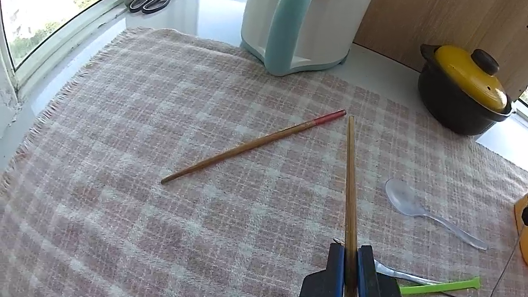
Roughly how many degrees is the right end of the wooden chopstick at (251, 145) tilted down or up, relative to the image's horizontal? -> up by 21 degrees
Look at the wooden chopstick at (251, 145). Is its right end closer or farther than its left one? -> farther
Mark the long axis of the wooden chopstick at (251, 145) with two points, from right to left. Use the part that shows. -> (346, 113) and (160, 183)
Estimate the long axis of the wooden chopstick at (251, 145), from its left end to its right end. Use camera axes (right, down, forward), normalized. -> x=0.88, y=-0.32, z=0.35
